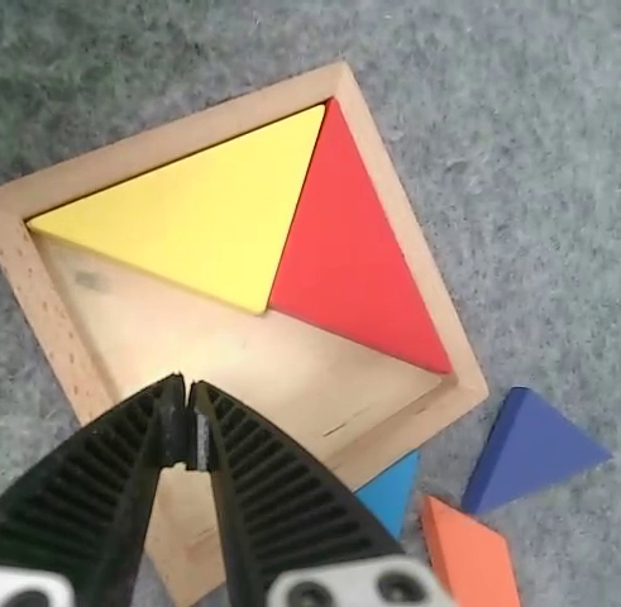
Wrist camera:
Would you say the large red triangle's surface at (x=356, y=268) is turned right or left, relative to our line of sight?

Right

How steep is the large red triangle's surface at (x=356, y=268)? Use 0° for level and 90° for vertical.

3 deg

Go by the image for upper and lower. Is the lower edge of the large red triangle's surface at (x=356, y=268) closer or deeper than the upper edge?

Closer

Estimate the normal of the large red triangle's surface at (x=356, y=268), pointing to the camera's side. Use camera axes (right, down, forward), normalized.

[0.49, -0.10, -0.87]

